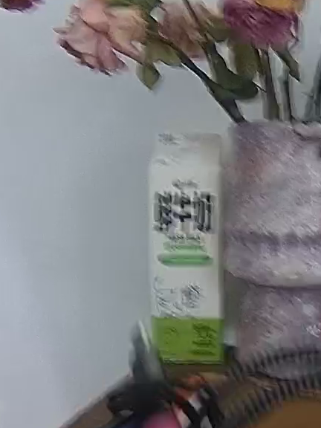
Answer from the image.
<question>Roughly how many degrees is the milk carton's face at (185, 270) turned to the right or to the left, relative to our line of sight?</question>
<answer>Left by 9°.</answer>
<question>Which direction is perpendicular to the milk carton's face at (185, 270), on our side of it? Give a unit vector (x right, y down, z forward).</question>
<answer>x=-0.19, y=0.05, z=-0.98</answer>
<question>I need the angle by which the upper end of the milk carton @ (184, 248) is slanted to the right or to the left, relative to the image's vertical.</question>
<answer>Left by 1°.</answer>
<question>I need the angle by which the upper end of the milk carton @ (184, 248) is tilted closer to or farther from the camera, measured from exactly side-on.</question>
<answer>Closer by 6°.</answer>
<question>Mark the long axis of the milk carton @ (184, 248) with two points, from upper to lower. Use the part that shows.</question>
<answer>(184, 133) and (188, 363)</answer>
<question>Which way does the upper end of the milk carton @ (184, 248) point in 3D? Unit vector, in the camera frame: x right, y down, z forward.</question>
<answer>x=-0.02, y=-1.00, z=-0.04</answer>
